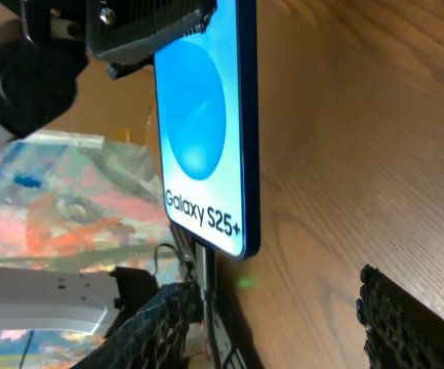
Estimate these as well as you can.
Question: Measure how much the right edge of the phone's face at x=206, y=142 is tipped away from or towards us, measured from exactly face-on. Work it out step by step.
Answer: Normal (right, down, forward): (-0.85, 0.17, -0.50)
Result: 61° towards.

